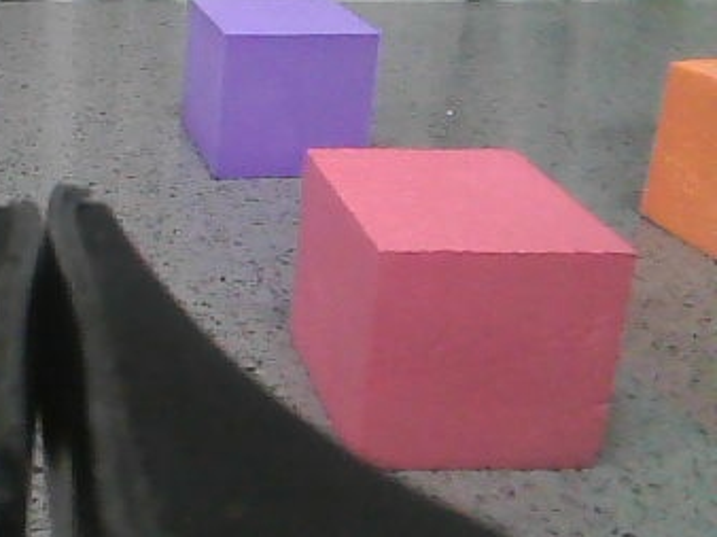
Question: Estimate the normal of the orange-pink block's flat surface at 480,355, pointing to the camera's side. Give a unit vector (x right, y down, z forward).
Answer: (0.26, 0.49, -0.83)

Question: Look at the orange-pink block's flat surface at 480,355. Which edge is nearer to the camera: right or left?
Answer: Left.

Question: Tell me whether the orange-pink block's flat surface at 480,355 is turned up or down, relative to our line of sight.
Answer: Down.

